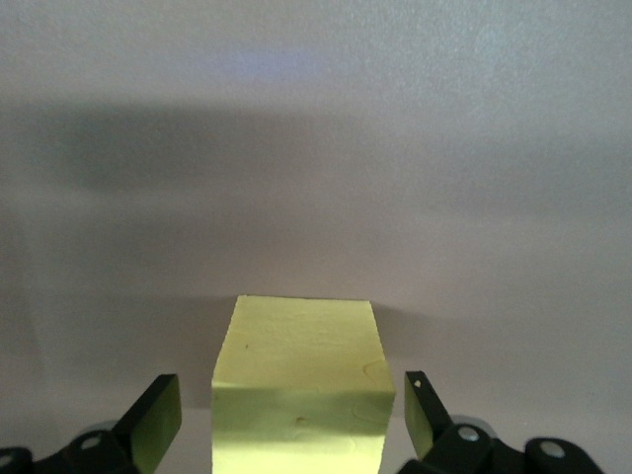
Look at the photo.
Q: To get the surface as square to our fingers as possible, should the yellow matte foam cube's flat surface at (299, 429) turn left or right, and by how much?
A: 0 degrees
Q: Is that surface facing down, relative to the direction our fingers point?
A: Yes
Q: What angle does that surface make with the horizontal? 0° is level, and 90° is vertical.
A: 3 degrees
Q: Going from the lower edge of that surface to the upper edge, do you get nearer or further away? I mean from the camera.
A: Nearer
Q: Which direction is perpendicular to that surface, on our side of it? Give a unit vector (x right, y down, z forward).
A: x=0.00, y=0.32, z=-0.95
